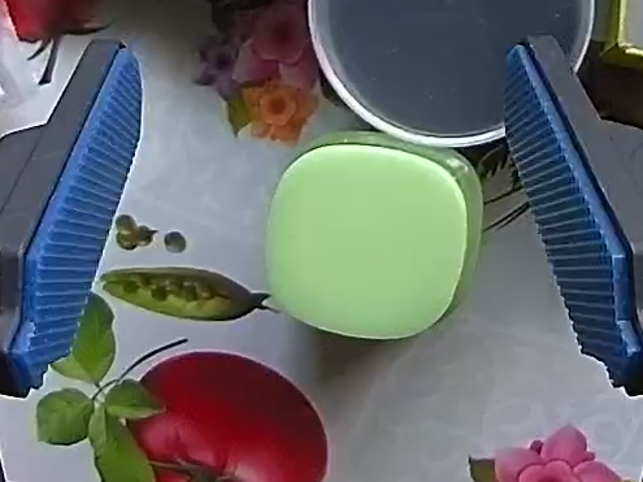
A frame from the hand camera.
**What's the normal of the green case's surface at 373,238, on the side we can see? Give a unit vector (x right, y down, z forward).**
[-0.20, 0.11, -0.97]

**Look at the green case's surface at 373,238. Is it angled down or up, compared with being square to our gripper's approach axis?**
Up

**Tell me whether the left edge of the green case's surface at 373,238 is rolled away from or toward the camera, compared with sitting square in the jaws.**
Away

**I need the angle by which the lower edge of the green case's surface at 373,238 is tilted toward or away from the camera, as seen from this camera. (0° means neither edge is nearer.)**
6 degrees away

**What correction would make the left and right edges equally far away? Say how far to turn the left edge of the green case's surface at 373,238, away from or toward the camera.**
Turn it 8 degrees toward the camera

